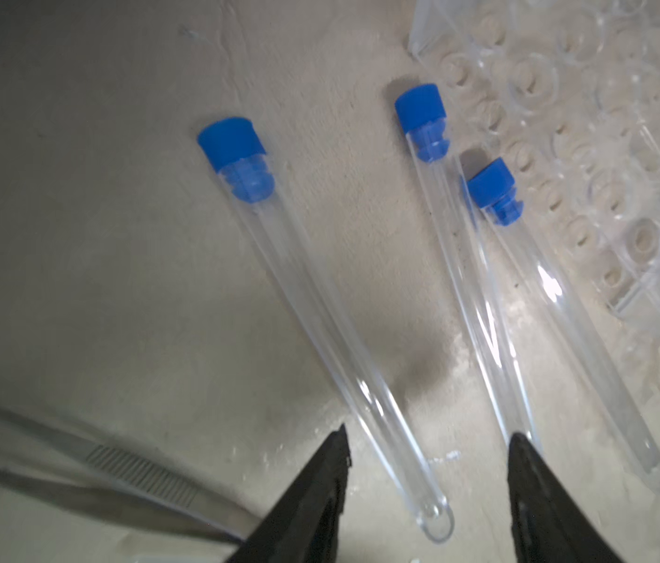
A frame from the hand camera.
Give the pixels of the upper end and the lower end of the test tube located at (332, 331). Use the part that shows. (217, 121) and (447, 538)
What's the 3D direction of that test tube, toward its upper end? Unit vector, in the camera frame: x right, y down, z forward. x=-0.48, y=-0.87, z=-0.10
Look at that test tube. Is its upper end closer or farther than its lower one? Closer.
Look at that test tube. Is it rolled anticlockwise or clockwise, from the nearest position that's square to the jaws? Anticlockwise.
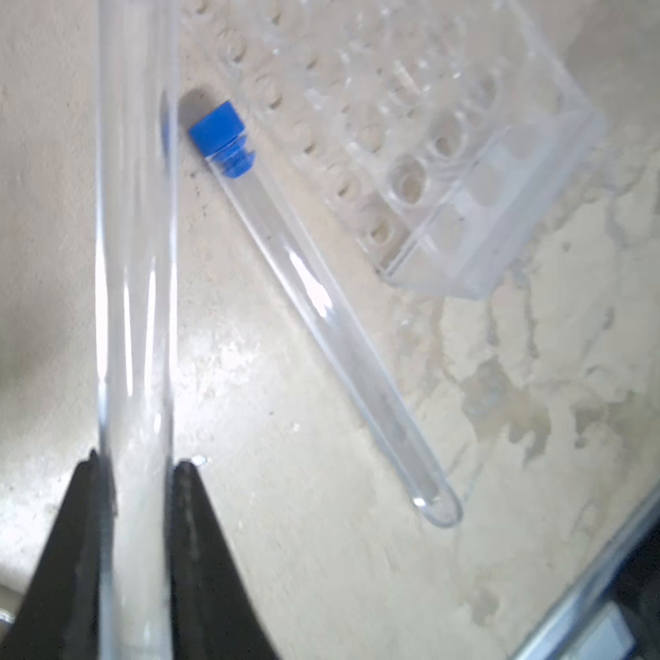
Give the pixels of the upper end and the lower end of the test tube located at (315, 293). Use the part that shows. (205, 116) and (456, 523)
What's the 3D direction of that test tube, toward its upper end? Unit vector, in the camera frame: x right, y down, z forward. x=-0.44, y=-0.73, z=-0.52
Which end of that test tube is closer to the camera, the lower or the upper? Upper.
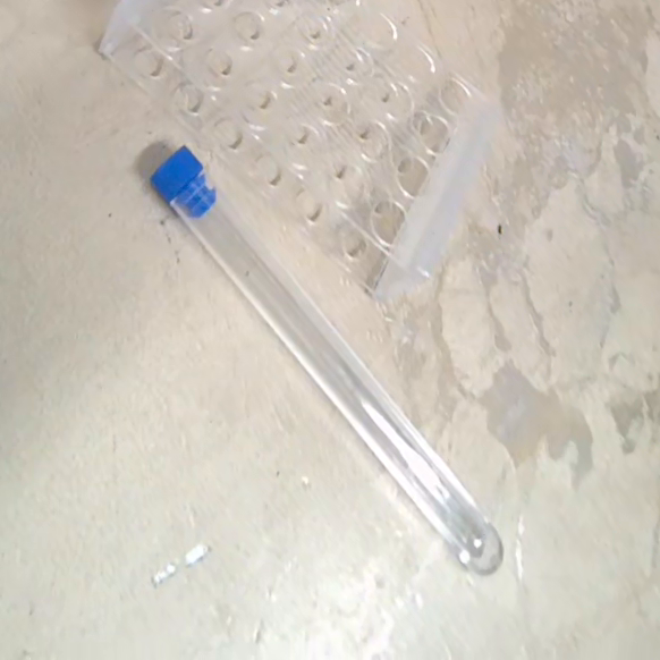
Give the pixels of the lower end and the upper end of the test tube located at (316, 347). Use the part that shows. (499, 564) and (162, 164)
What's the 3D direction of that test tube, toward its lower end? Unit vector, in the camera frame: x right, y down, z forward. x=0.69, y=0.69, z=0.23
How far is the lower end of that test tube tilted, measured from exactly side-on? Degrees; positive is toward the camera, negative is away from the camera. -15
